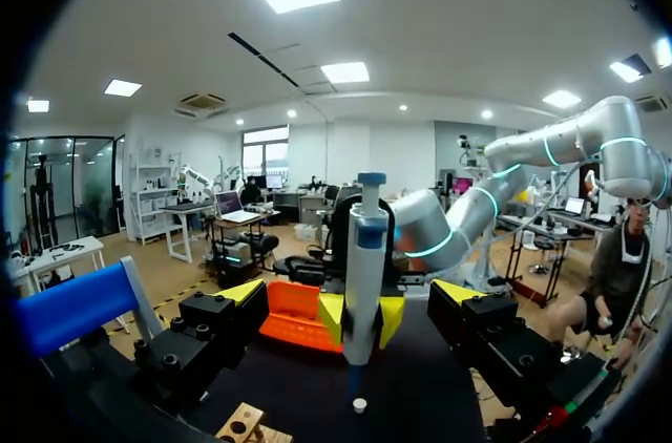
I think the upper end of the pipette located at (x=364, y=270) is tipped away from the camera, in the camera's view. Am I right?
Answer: Nope.
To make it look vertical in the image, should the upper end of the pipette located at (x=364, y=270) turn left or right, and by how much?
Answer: Turn it left by 7°.
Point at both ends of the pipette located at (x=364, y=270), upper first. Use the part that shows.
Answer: (x=374, y=171) and (x=351, y=367)
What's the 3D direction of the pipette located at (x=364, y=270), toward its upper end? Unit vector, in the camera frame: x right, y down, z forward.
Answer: [0.07, -0.98, -0.18]
